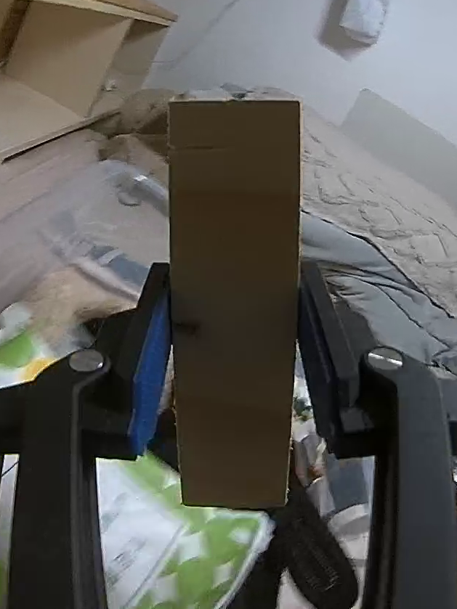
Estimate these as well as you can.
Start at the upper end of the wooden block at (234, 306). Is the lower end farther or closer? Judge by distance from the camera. Farther
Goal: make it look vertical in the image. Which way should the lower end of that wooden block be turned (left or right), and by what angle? Turn it right by 1°
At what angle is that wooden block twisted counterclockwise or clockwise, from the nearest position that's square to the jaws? 0°
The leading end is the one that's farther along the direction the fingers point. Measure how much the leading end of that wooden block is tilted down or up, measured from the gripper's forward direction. Up by 72°
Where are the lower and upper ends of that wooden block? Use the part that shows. (231, 508) and (236, 100)
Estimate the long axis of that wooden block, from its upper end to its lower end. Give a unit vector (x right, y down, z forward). x=-0.01, y=0.96, z=0.28
